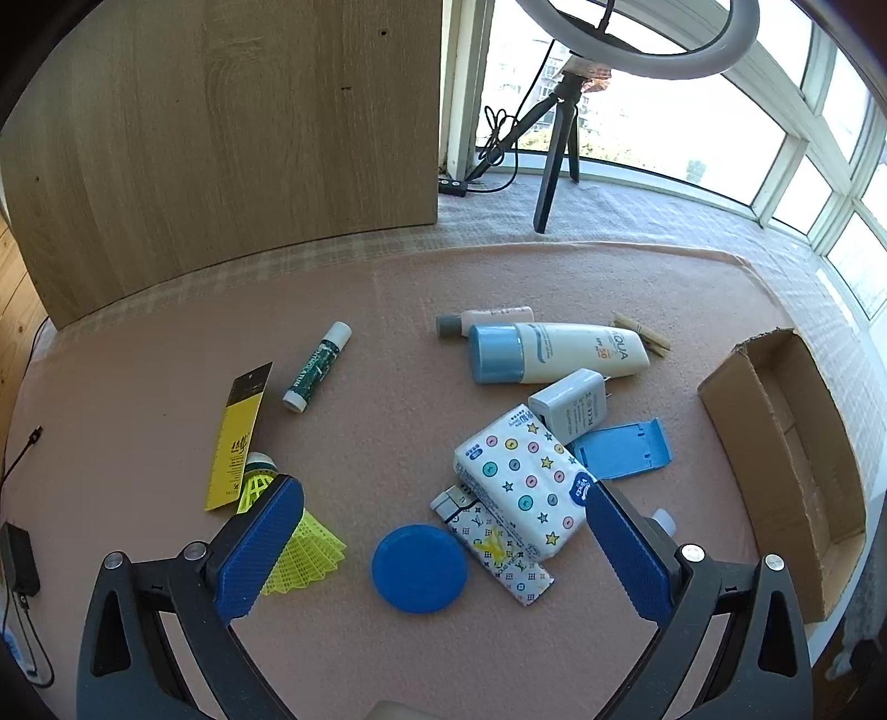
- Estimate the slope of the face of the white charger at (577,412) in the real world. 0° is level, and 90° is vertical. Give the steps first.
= Normal (right, down, forward): [0.36, 0.17, -0.92]
Up: [0.07, -0.57, -0.82]
Result: 47 degrees
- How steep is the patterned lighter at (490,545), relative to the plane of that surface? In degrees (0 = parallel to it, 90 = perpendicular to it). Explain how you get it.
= Ends: lower (538,597); upper (443,490)
Axis, upper to lower (right, down, forward): [0.62, 0.66, -0.42]
Other normal: [0.36, 0.17, -0.92]
Result: 46 degrees
